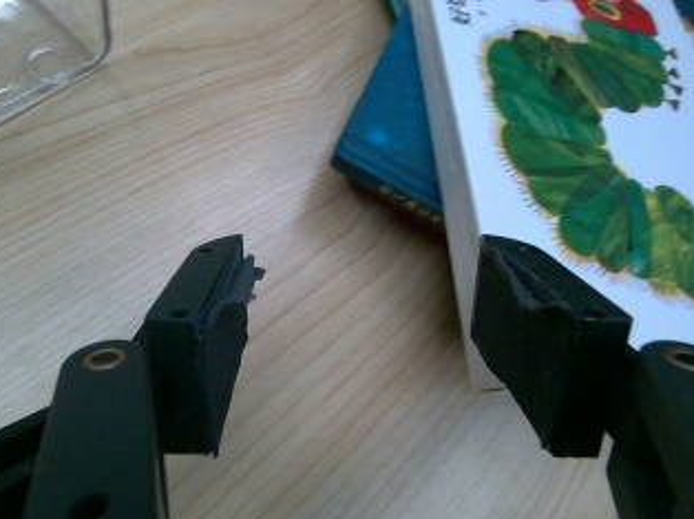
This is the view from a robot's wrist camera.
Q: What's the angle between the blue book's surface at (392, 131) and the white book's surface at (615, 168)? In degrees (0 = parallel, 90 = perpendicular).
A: 3 degrees
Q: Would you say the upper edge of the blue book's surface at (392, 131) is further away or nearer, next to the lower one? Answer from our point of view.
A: Further away
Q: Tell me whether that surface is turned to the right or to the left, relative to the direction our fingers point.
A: Right
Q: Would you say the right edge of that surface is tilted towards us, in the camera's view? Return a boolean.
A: False
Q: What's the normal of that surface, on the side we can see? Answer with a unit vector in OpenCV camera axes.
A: (0.33, -0.33, -0.88)
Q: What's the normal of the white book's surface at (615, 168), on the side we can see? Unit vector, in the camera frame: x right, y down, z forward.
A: (0.34, -0.37, -0.87)
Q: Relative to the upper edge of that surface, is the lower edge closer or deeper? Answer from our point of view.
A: Closer
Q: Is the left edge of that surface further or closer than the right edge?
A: Closer
